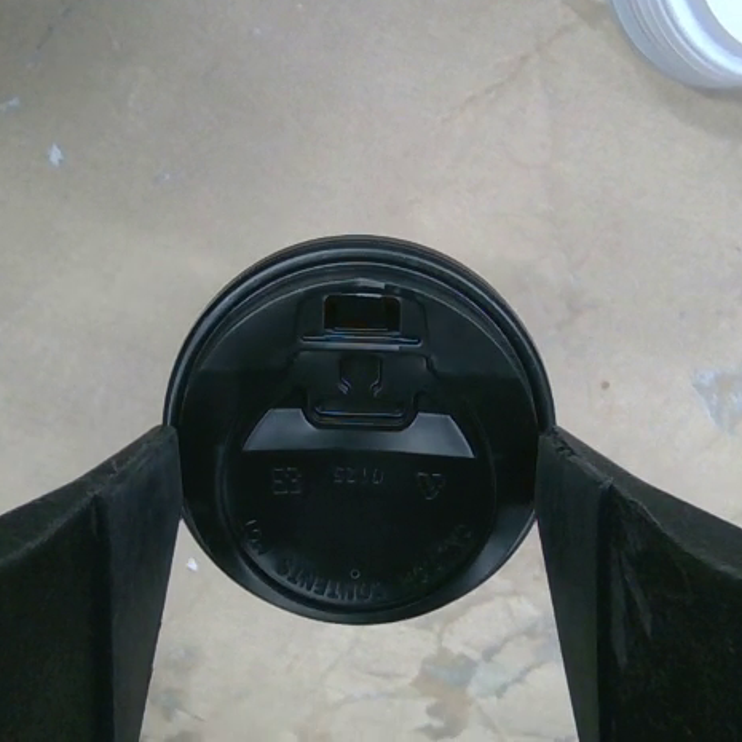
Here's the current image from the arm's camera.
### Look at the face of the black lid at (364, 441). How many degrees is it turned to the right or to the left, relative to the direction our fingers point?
3° to the left

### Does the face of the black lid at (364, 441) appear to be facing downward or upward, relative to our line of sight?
downward

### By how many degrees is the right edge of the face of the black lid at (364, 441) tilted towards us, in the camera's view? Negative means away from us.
2

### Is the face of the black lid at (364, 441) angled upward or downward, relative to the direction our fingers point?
upward

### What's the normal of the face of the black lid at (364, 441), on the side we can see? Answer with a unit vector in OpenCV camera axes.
(-0.03, 0.21, -0.98)

